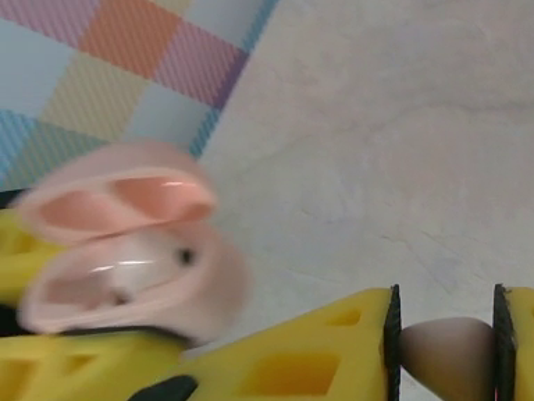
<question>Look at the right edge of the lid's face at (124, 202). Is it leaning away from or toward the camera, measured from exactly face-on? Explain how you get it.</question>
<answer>Normal (right, down, forward): x=-0.27, y=0.65, z=-0.71
Result: toward the camera</answer>
